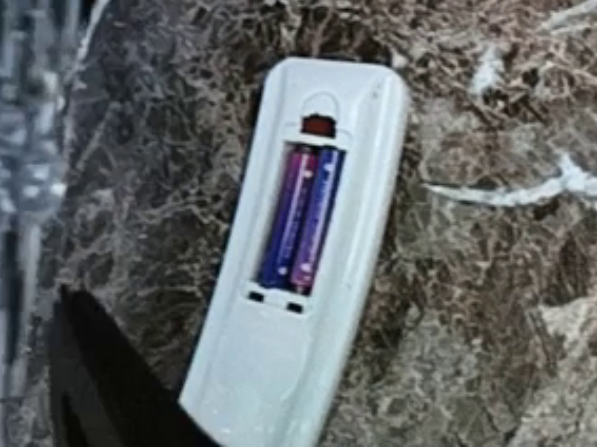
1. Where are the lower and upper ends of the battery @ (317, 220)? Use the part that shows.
(298, 292) and (333, 148)
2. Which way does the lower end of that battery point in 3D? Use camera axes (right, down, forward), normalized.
(-0.22, 0.97, 0.07)
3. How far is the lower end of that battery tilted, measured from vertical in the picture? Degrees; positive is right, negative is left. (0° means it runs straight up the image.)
-14
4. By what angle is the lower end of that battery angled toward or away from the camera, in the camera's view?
Away by 4°
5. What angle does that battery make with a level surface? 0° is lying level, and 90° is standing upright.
1°
